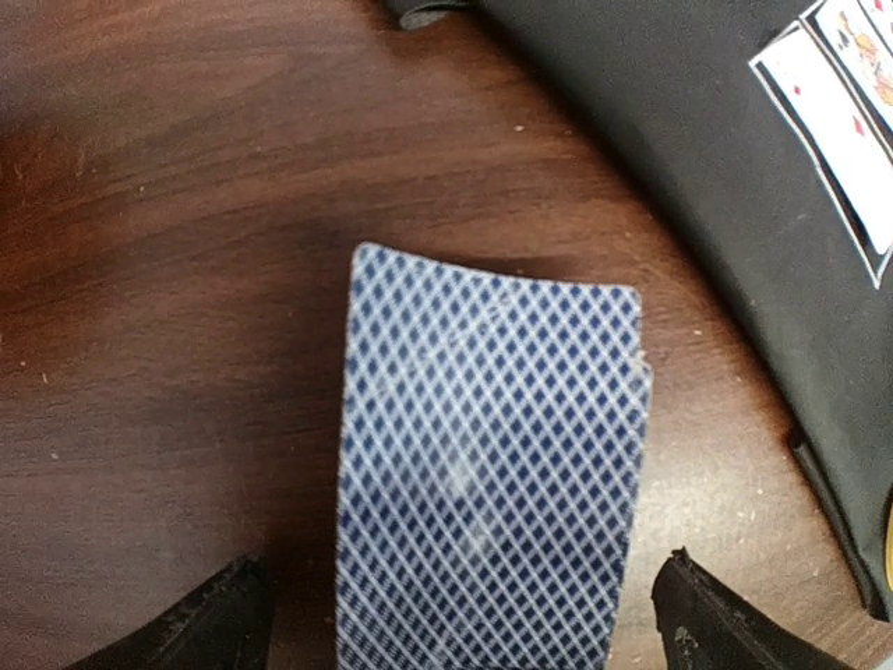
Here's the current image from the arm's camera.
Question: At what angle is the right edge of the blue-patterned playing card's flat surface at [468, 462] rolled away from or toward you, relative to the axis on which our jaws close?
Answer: Away by 10 deg

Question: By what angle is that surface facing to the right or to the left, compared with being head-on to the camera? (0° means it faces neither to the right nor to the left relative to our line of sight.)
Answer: Right by 10 deg

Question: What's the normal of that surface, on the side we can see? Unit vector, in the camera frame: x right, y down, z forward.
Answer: x=0.13, y=-0.15, z=-0.98

